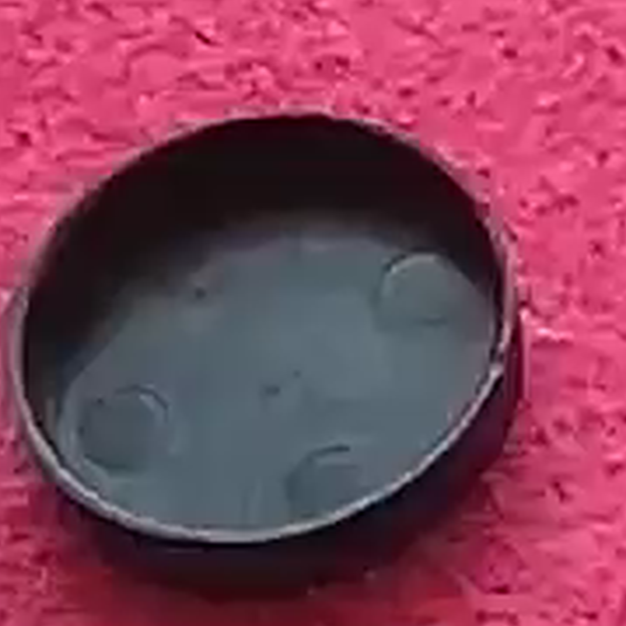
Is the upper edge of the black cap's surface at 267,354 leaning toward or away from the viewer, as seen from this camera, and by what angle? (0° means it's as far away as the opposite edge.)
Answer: away by 32 degrees
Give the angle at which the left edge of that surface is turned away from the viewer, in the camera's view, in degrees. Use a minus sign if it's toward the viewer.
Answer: 13
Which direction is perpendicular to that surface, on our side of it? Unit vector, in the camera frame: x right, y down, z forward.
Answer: x=-0.18, y=-0.53, z=-0.83
